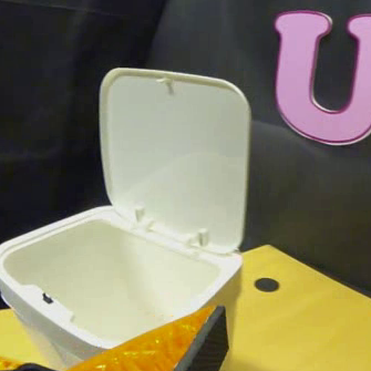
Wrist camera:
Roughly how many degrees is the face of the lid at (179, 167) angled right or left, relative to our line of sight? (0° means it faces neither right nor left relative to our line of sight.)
40 degrees left.

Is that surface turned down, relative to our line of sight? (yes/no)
Yes.

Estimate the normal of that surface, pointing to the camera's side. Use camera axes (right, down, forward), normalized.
x=-0.61, y=0.28, z=-0.74

